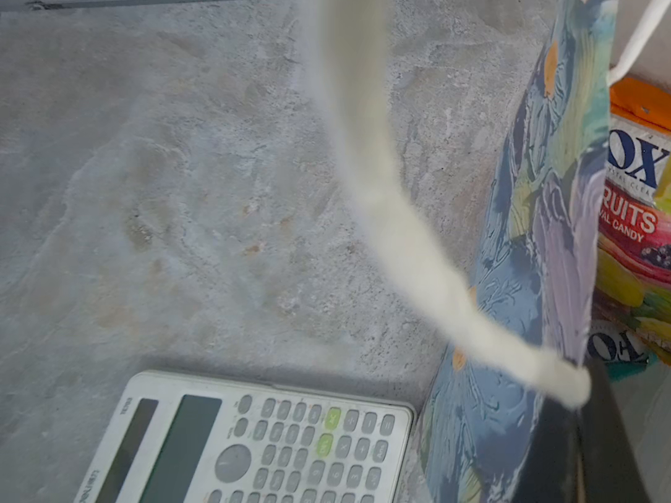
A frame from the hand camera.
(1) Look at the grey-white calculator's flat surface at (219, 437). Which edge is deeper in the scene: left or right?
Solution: left
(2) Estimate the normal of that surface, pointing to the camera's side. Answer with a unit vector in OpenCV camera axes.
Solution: (-0.31, -0.09, -0.95)
